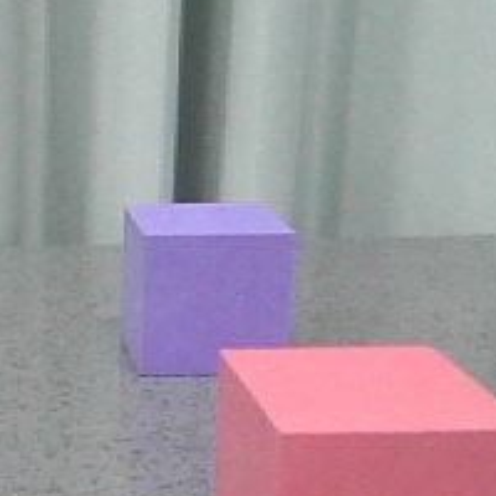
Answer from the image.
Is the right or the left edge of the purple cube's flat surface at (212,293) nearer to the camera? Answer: Left
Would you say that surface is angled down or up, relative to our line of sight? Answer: Down
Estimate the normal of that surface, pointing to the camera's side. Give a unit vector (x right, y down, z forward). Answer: (0.25, 0.25, -0.94)
